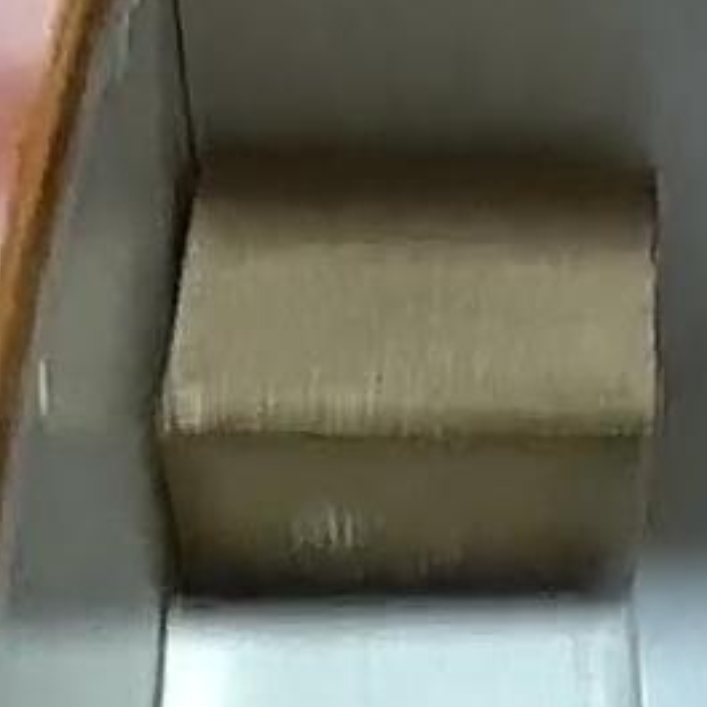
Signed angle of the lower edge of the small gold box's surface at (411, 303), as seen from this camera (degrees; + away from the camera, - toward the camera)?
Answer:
-39
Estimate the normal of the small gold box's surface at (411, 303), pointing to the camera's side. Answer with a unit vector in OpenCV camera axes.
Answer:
[-0.01, -0.61, -0.79]
